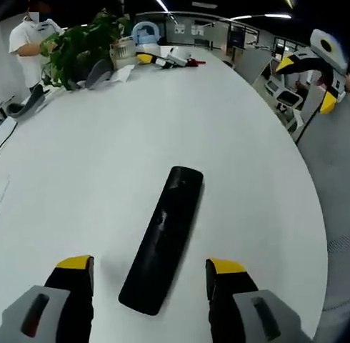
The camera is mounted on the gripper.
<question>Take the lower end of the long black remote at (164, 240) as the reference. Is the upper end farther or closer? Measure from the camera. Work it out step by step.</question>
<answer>Ends: upper (188, 168); lower (135, 310)
Axis, lower to upper (right, down, forward): x=0.27, y=-0.77, z=0.57
Result: farther</answer>
